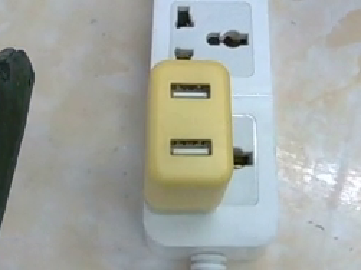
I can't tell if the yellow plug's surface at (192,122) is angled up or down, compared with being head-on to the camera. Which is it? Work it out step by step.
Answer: Normal (right, down, forward): x=0.02, y=-0.27, z=-0.96
Result: Up.
